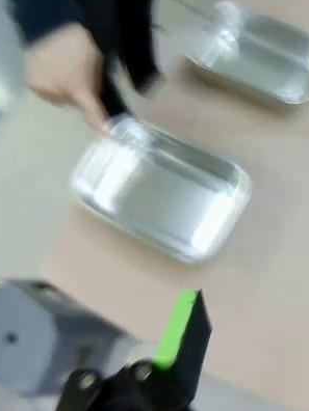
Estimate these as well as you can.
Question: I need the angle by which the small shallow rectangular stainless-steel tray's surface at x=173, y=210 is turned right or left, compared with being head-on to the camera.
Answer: Left by 10°.

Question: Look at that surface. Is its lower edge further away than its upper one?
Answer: No.

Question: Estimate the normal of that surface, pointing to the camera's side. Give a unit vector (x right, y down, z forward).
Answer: x=-0.21, y=-0.31, z=-0.93

